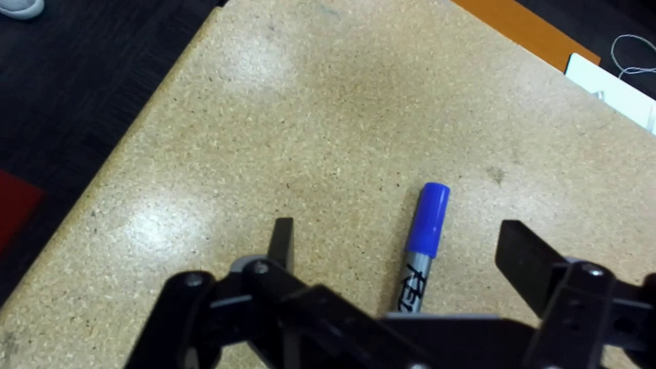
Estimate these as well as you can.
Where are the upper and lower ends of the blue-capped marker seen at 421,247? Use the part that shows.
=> 437,183 and 404,314
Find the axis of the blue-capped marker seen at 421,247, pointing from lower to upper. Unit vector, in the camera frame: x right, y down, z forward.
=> [0.30, -0.91, 0.27]
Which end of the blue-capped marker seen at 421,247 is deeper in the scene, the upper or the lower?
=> Upper
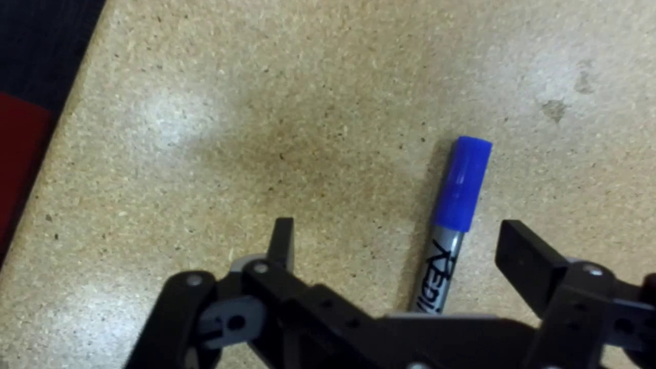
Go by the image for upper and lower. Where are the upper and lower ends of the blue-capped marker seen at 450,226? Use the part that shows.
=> 476,137 and 424,315
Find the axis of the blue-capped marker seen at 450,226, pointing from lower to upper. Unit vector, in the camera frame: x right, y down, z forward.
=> [0.26, -0.96, -0.04]
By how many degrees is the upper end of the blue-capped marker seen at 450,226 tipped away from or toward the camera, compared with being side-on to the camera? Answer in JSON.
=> {"direction": "toward", "degrees": 4}
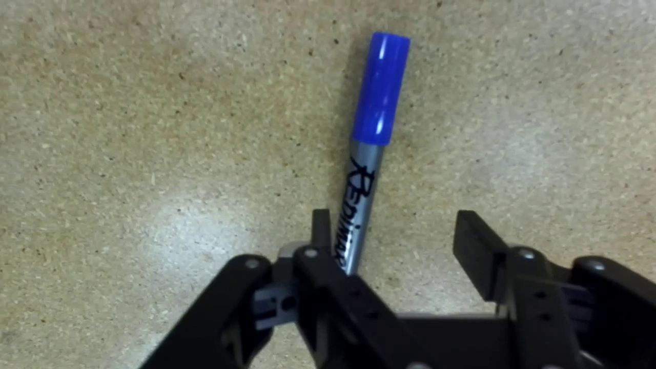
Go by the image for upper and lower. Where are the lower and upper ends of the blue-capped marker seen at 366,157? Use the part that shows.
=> 341,272 and 393,34
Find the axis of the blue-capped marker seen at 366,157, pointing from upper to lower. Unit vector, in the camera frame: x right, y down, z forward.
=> [-0.17, 0.94, 0.31]
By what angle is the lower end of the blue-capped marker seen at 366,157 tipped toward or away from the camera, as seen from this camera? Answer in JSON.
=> {"direction": "away", "degrees": 14}
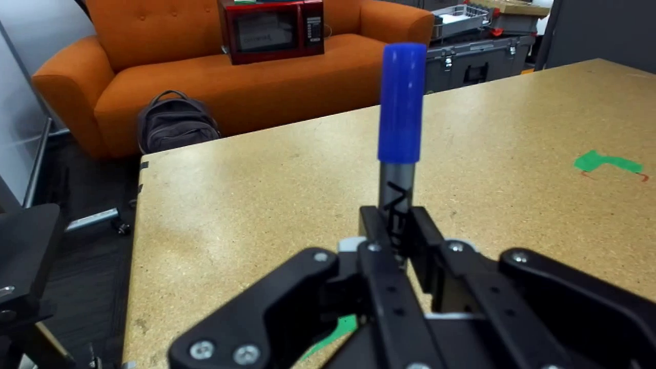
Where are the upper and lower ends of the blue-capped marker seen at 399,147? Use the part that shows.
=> 406,43 and 392,246
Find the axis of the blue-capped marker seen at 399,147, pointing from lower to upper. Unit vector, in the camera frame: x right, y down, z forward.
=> [0.03, -0.98, -0.21]
